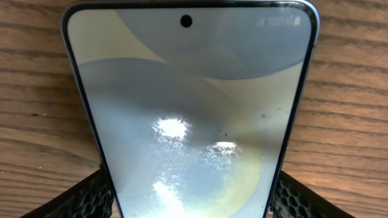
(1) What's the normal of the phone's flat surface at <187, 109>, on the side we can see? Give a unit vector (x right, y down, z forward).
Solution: [-0.02, 0.45, -0.89]
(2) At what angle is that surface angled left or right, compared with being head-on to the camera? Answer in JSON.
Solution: {"direction": "left", "degrees": 3}
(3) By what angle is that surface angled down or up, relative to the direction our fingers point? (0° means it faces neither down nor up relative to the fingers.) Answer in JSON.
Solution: {"direction": "down", "degrees": 1}
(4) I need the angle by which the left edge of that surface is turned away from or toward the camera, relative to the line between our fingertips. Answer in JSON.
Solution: {"direction": "away", "degrees": 1}
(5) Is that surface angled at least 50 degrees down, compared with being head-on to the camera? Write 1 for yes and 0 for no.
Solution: 0
